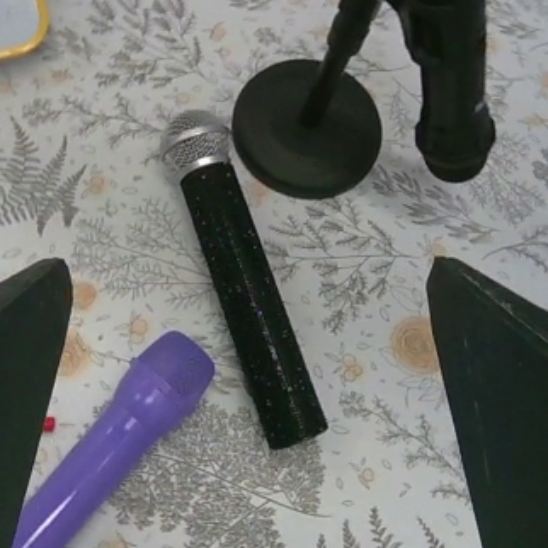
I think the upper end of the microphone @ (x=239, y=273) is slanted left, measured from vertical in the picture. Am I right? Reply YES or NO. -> YES
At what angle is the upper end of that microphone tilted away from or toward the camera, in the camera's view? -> Away from the camera by 14°.
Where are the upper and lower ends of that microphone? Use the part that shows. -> (x=184, y=112) and (x=298, y=442)
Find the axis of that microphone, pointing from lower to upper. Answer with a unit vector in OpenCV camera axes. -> x=-0.34, y=-0.92, z=0.21
